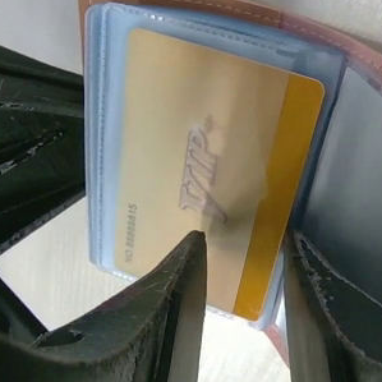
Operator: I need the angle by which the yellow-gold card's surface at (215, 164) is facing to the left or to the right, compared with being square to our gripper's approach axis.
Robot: Left by 20°.
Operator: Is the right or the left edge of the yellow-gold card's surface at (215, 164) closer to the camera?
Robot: Right.
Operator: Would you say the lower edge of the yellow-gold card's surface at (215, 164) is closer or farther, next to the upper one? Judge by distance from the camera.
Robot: Farther.
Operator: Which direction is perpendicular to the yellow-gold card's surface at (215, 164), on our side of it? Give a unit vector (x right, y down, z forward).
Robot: (-0.41, 0.42, -0.81)
